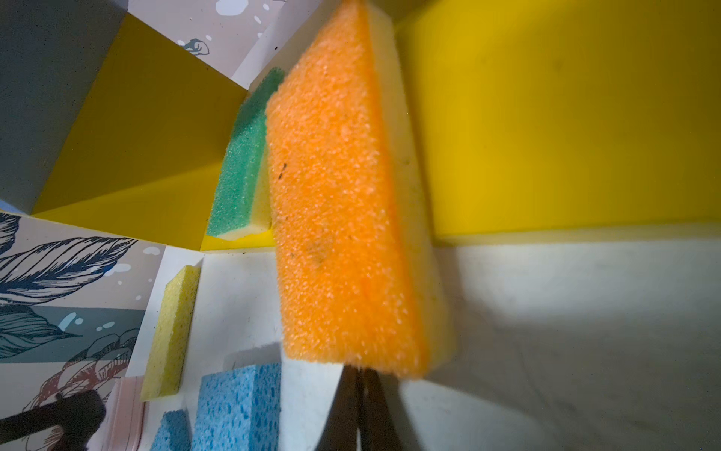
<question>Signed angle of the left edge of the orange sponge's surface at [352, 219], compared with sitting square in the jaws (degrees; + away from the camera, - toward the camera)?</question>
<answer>45</answer>
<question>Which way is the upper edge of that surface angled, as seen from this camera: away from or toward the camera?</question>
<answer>away</answer>
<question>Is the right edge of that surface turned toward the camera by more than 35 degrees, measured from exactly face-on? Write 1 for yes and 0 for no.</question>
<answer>1</answer>
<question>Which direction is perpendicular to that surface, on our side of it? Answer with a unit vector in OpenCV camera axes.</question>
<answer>[-0.70, -0.09, -0.71]</answer>
